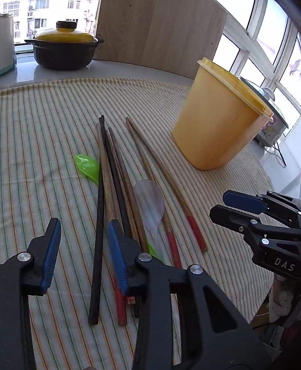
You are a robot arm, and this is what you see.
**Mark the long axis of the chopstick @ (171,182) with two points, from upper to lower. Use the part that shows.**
(126,117) and (206,251)

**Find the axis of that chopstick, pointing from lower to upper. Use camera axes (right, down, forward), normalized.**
[-0.48, -0.82, 0.31]

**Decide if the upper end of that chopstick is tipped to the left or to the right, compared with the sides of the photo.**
left

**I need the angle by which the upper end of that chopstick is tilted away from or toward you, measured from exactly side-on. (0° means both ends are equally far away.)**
19° away

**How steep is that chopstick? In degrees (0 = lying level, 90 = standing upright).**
0°

